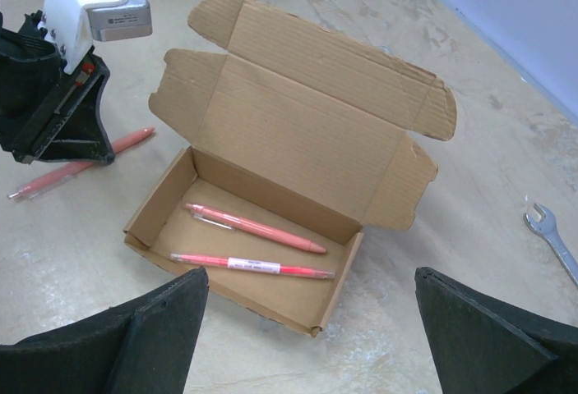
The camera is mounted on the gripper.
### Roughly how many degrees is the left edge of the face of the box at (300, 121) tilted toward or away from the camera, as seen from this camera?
Away by 13 degrees

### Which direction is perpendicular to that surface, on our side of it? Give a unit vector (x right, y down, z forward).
(-0.25, 0.19, -0.95)

